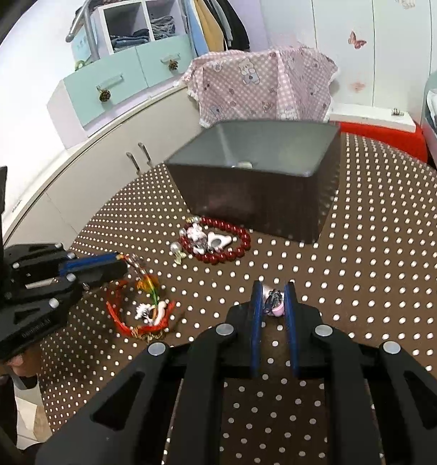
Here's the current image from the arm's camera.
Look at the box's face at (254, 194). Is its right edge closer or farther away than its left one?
closer
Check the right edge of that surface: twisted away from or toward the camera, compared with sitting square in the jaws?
toward
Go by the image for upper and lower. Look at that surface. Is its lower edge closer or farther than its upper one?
farther
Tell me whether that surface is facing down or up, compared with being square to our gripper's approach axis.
down
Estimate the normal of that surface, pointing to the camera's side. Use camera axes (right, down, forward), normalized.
[-0.53, 0.72, -0.44]
